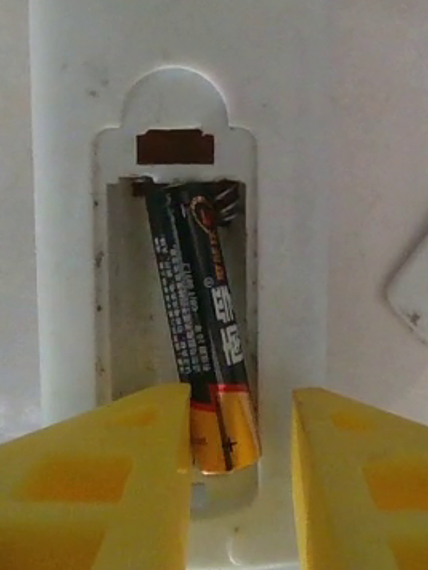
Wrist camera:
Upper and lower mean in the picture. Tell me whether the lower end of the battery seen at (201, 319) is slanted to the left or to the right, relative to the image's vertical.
Right
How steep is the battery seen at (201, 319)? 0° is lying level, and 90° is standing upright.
5°
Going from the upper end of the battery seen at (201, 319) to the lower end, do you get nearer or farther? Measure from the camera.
Farther
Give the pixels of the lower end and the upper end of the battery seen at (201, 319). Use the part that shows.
(231, 471) and (174, 179)
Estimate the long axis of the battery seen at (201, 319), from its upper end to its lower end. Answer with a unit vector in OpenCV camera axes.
x=0.19, y=0.97, z=0.13
